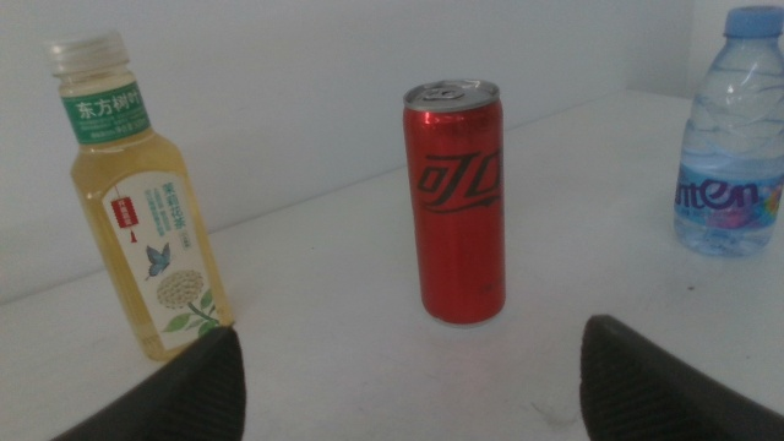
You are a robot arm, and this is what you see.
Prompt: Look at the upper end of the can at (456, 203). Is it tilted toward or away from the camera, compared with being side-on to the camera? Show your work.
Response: Ends: upper (447, 80); lower (464, 324)
Axis, lower to upper (right, down, forward): x=-0.12, y=-0.86, z=-0.50
Result: Toward.

